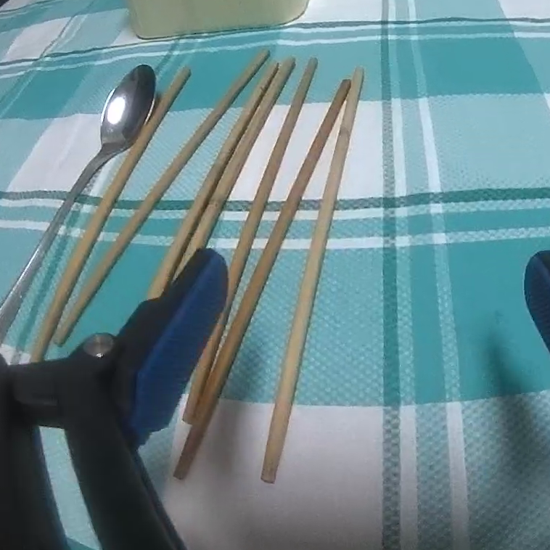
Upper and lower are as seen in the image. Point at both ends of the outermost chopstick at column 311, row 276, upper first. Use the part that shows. column 361, row 67 and column 267, row 482
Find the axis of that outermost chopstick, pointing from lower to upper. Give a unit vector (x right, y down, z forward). [0.25, -0.85, 0.46]
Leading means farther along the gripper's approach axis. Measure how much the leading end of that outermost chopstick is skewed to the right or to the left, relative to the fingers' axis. 7° right
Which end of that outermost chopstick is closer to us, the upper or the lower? lower
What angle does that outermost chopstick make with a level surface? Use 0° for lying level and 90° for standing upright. 1°
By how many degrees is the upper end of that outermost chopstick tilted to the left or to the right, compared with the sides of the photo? 13° right
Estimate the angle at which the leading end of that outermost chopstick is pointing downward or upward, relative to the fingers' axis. 26° up
